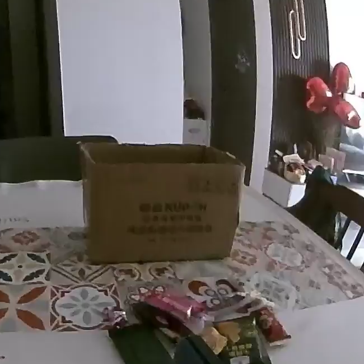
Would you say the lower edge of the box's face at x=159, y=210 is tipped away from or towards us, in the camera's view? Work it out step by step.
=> Normal (right, down, forward): (0.32, 0.31, -0.90)
Result: away
